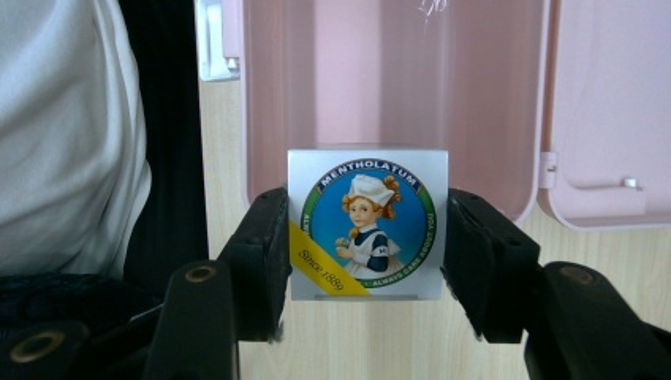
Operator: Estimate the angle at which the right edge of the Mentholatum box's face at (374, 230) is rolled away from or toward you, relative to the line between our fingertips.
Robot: 1° toward
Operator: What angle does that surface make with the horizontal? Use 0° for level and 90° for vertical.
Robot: 2°
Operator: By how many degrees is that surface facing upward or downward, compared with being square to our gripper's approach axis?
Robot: 9° up
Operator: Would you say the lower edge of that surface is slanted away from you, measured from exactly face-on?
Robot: yes
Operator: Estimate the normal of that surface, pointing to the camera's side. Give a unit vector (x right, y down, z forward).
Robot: x=-0.02, y=0.15, z=-0.99
